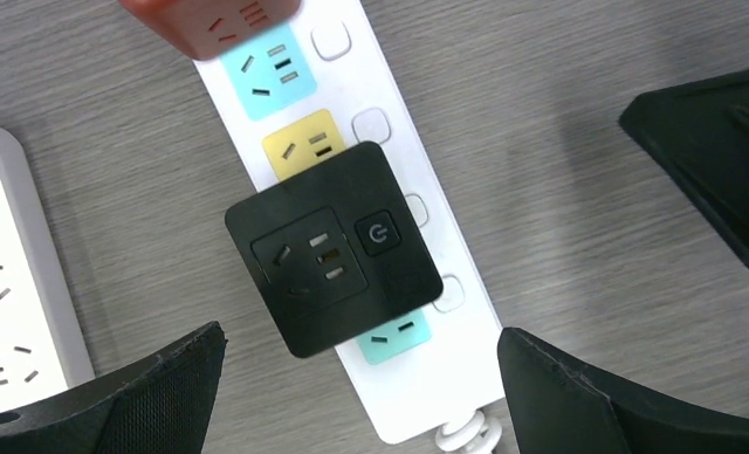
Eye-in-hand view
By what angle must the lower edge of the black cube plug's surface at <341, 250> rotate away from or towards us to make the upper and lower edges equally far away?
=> turn it 5 degrees towards us
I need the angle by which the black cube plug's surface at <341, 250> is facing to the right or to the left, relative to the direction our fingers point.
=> 2 degrees left
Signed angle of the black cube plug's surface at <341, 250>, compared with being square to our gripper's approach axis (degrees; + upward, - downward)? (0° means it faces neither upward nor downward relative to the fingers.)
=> 42
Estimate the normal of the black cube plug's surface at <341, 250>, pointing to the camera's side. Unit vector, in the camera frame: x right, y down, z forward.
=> x=-0.02, y=0.03, z=-1.00
